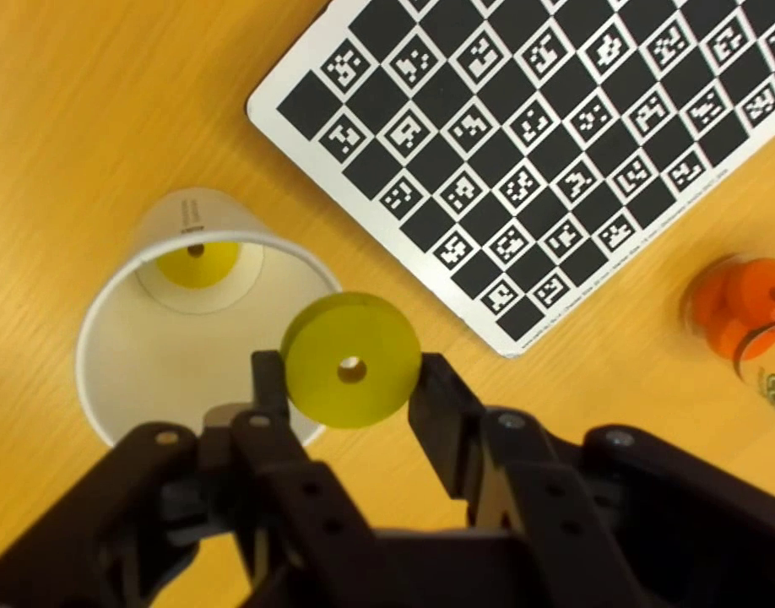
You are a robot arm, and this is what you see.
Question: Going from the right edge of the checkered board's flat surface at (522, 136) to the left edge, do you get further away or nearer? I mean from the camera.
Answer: nearer

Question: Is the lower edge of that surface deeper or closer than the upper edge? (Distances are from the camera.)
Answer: deeper

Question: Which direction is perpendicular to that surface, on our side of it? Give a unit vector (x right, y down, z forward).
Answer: (0.37, 0.47, -0.81)

